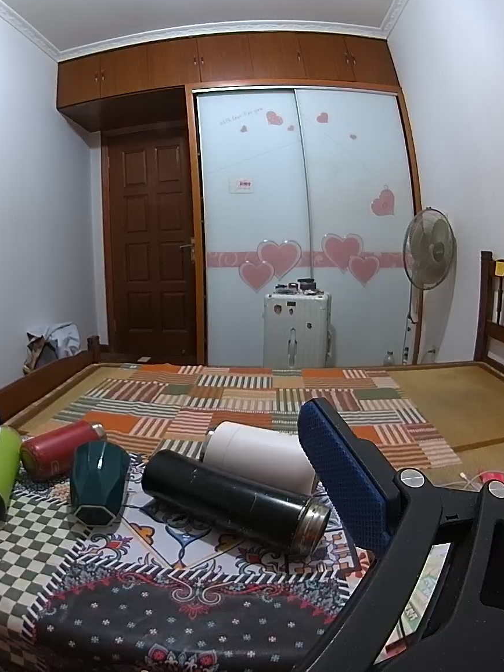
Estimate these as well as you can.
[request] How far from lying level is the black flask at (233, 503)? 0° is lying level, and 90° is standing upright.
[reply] 3°.
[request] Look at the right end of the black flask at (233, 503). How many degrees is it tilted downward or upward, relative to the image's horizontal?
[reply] 22° downward.
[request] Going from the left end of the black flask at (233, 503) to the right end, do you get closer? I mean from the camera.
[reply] Yes.
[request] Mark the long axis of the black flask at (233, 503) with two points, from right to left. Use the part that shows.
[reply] (321, 536) and (146, 463)
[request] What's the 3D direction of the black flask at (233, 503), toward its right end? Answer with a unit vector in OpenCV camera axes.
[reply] x=0.88, y=0.14, z=-0.45
